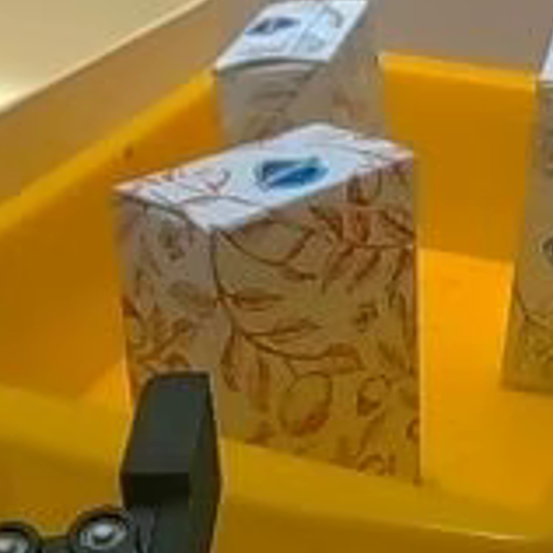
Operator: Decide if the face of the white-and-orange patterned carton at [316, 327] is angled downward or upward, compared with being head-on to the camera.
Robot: Down.
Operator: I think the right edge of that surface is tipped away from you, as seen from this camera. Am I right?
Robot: Yes.
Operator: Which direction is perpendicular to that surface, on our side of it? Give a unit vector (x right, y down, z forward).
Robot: (0.57, 0.36, -0.74)
